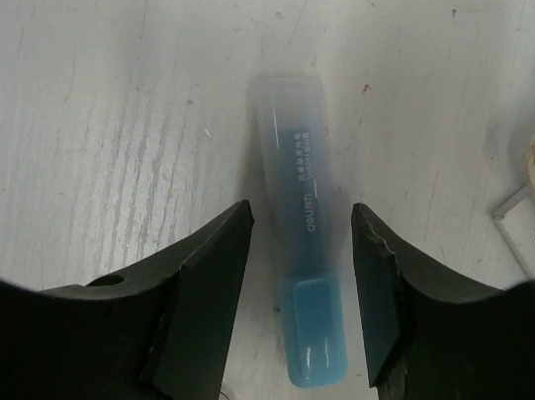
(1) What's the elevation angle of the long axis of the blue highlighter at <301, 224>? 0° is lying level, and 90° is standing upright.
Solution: 6 degrees
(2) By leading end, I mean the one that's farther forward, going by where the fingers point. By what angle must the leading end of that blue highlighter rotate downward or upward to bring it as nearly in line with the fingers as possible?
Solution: turn it 39 degrees down
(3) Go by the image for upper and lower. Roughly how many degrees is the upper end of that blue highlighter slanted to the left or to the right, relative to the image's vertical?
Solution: 6 degrees left
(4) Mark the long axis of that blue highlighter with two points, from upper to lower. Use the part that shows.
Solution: <287, 77> and <317, 386>
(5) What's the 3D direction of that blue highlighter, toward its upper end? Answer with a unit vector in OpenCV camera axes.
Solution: x=-0.10, y=-0.99, z=-0.06
